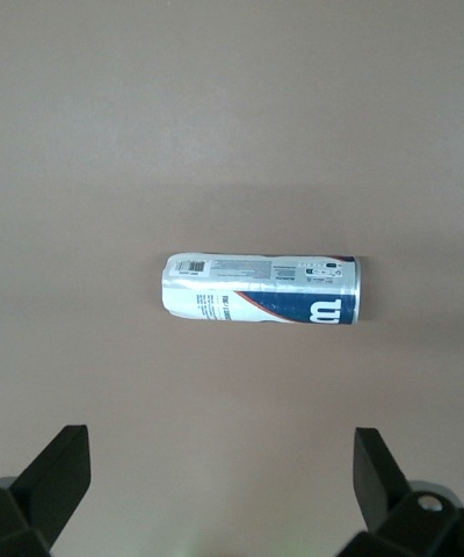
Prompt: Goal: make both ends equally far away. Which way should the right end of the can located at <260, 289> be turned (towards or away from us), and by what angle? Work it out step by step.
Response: Ends: right <359, 294>; left <162, 284>
Axis, left to right (right, down, forward): x=0.99, y=0.05, z=-0.16
Result: turn it 6° away from us

